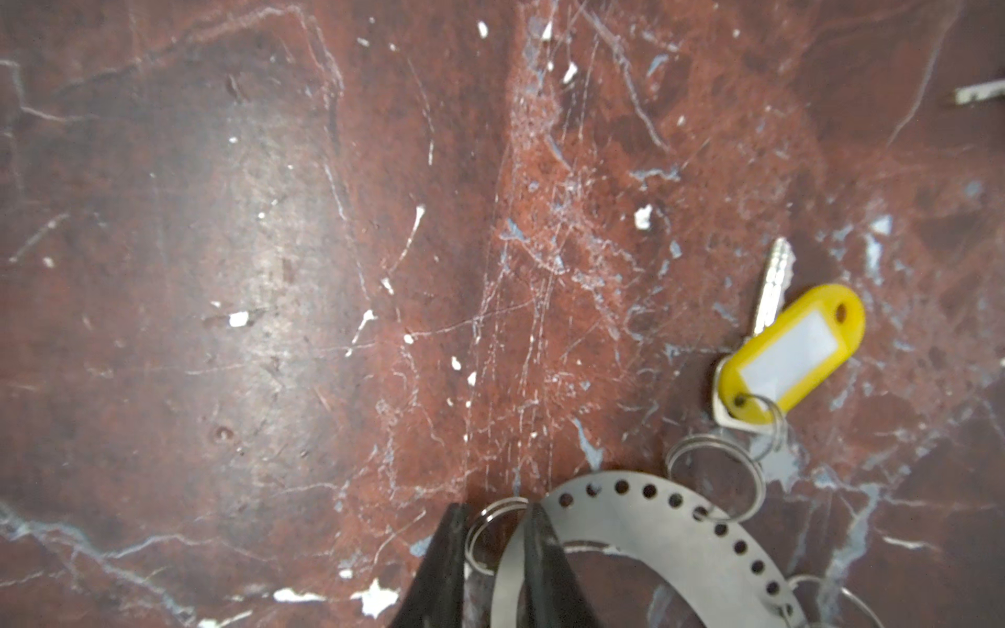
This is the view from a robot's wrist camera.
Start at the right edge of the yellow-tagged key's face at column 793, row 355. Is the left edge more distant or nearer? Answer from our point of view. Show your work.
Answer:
Normal (right, down, forward): (0.10, 0.04, -0.99)
Result: Nearer
